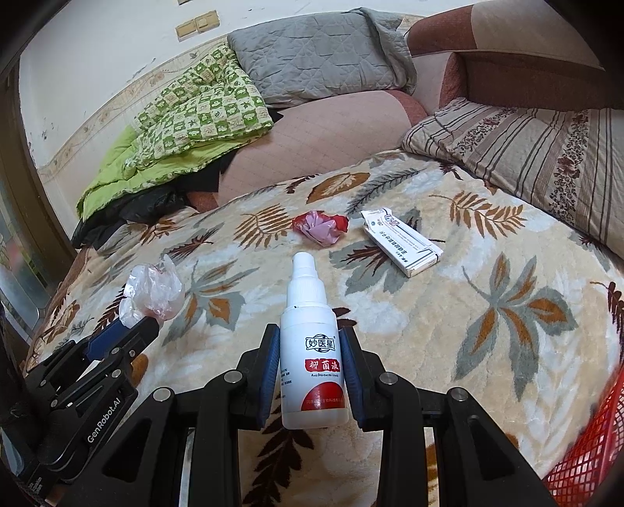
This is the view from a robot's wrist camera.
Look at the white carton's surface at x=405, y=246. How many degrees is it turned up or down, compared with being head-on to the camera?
Up by 52 deg.
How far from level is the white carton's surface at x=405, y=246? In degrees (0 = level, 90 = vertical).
5 deg.
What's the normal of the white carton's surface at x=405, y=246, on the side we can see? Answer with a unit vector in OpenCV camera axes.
(-0.32, -0.76, -0.56)
